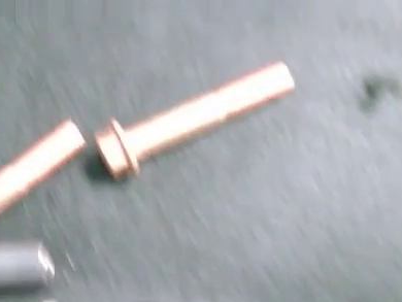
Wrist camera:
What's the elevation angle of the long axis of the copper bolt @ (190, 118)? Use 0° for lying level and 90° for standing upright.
4 degrees.
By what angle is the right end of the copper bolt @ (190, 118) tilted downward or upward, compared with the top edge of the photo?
25 degrees upward.
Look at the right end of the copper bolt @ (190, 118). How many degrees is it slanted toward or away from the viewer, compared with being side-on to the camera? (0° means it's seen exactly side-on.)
16 degrees away from the viewer.
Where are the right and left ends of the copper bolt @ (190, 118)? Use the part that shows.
(290, 72) and (102, 158)
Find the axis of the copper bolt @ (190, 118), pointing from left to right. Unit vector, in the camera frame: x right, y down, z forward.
[0.89, -0.39, 0.26]
